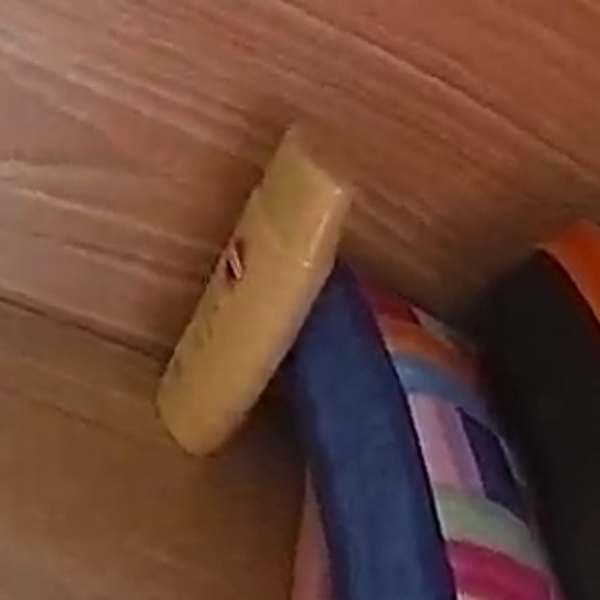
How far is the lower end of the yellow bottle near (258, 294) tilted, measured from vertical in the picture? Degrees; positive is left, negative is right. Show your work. Ends: lower (179, 445); upper (328, 141)
Result: 26
